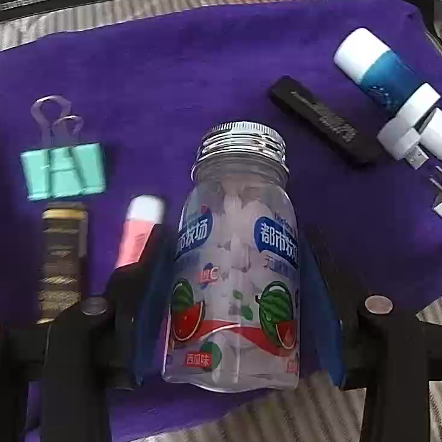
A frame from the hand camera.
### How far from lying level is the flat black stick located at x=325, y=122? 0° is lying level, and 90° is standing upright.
2°

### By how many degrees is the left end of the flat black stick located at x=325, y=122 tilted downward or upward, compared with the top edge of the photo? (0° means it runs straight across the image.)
up by 38°

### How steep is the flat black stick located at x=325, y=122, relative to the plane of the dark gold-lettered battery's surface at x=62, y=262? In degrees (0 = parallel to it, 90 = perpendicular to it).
1°

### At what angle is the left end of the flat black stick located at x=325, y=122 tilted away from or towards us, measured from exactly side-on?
away by 7°

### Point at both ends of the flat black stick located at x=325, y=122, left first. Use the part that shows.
x=273, y=82 and x=376, y=164

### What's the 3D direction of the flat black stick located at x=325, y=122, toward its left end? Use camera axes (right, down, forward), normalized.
x=-0.73, y=-0.67, z=0.16

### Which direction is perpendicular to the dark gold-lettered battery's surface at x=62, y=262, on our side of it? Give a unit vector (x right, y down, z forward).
x=0.14, y=-0.35, z=-0.93

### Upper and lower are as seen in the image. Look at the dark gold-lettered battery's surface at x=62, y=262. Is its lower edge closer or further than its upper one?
closer

